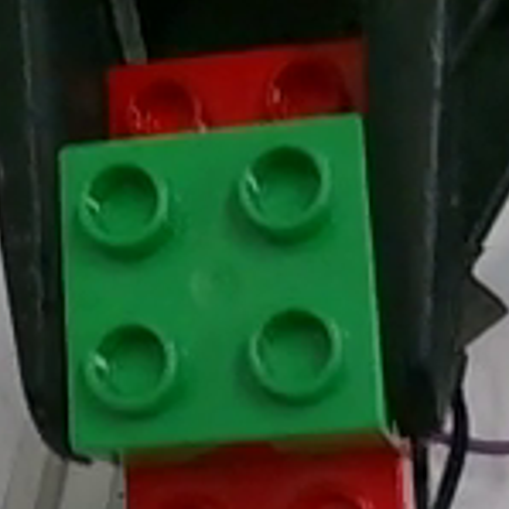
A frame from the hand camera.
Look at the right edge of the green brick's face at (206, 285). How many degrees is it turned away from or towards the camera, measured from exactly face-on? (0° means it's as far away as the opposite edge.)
Towards by 17 deg.
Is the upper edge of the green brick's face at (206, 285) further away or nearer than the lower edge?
Further away.
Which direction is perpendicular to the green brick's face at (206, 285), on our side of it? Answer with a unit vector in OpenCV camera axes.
(-0.25, -0.26, -0.93)
